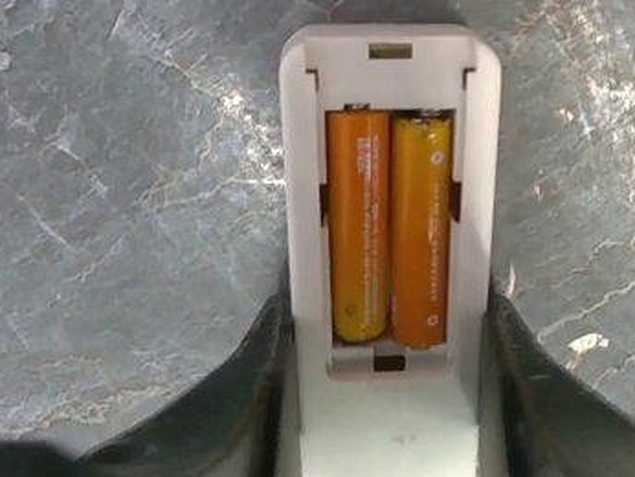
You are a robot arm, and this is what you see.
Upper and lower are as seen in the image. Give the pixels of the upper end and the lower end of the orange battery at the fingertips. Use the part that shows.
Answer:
(361, 110) and (356, 342)
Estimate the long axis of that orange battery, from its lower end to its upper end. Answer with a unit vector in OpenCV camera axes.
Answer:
x=-0.01, y=-0.91, z=-0.40
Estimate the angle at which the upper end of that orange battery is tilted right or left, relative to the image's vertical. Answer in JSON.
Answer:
{"direction": "right", "degrees": 1}
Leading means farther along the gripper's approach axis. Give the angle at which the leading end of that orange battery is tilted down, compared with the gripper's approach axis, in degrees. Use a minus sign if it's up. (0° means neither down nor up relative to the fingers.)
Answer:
-63
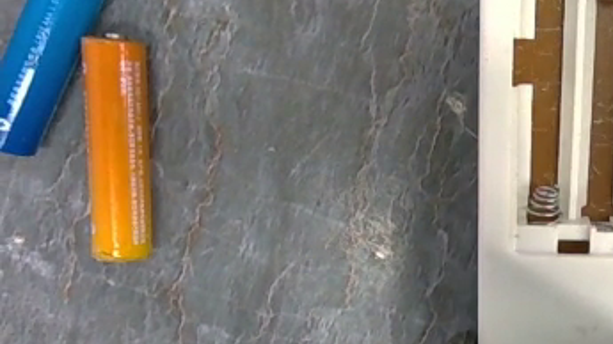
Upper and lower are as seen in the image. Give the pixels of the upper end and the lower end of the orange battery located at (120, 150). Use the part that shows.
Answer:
(120, 36) and (121, 261)
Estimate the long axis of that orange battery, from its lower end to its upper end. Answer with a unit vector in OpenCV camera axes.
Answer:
x=0.07, y=-0.99, z=-0.14
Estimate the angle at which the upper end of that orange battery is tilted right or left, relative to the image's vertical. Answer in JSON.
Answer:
{"direction": "none", "degrees": 0}
